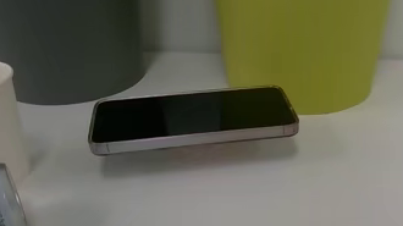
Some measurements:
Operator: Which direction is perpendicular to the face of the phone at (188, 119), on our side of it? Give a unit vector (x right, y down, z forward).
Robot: [-0.08, -0.90, -0.44]
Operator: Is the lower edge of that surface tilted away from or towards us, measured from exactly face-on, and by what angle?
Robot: towards by 63°
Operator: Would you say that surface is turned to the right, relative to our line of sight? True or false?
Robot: false
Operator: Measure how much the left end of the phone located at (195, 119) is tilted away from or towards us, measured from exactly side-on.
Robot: towards by 2°
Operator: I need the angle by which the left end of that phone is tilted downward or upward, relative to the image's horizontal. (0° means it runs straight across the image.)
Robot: down by 6°
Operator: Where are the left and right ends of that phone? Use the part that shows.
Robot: (87, 130) and (297, 108)
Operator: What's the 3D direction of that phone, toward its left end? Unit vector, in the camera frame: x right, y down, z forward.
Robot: [-0.99, 0.11, -0.05]
